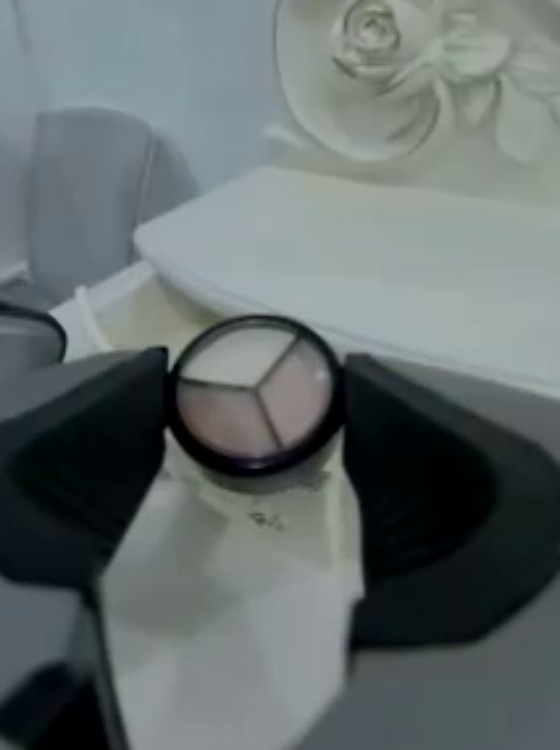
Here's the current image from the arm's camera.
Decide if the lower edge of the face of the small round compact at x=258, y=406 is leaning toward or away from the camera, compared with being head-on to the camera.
toward
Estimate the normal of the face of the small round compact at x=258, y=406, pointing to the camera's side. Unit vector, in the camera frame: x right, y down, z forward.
(0.03, -0.25, -0.97)
